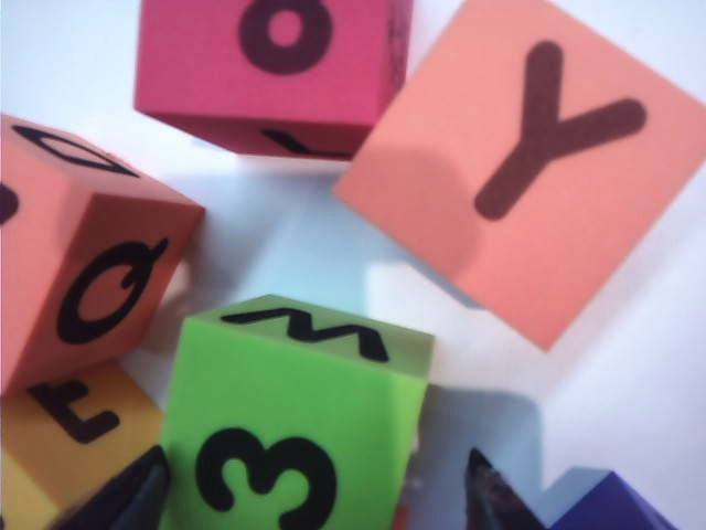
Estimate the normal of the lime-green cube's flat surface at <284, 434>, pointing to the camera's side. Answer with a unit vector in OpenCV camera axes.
(-0.17, 0.04, -0.98)
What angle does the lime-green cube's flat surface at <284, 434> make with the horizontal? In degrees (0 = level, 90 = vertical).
1 degree
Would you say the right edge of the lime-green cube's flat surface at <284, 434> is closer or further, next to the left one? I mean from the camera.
Closer
